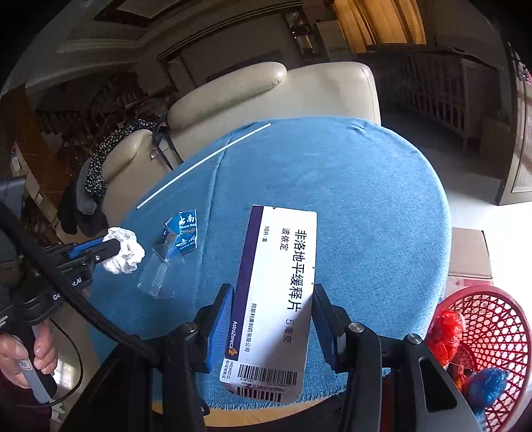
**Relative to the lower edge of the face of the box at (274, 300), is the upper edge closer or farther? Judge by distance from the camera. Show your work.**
Normal (right, down, forward): [-0.03, -0.57, -0.82]
Result: Farther

